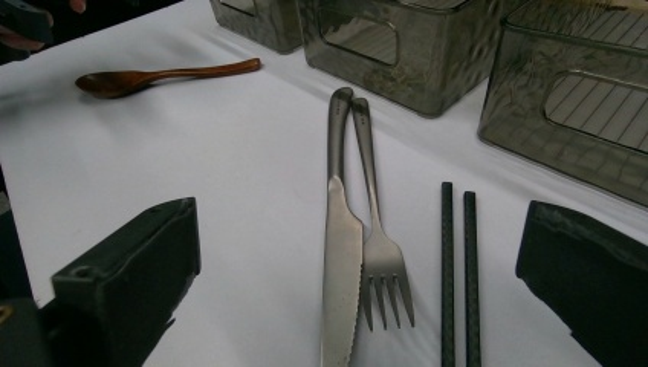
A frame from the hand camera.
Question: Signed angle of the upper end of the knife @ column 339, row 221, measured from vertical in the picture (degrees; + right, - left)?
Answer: -2

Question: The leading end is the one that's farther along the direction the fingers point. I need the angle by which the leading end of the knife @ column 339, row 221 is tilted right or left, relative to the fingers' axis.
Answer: 0 degrees

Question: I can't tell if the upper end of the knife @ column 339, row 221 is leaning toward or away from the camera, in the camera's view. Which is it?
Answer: Away from the camera

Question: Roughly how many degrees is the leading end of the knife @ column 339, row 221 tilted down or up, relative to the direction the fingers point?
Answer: Up by 28 degrees

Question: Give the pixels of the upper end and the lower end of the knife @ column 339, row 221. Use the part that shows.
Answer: column 333, row 88 and column 345, row 366

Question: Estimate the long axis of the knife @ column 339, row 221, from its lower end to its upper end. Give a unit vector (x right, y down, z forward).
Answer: [0.00, -0.71, 0.70]

